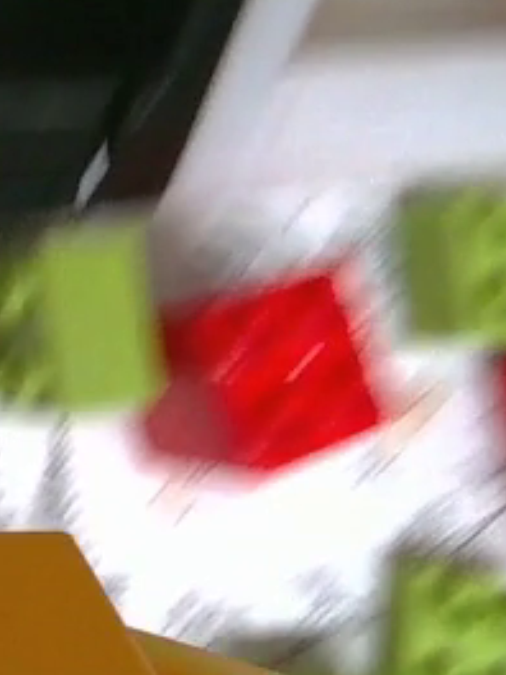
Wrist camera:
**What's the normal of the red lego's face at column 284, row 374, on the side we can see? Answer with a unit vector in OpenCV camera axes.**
(0.49, -0.03, -0.87)

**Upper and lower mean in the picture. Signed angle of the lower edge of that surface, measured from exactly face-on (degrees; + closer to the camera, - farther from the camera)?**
0

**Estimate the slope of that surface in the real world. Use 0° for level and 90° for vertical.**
4°

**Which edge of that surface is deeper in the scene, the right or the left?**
The right edge

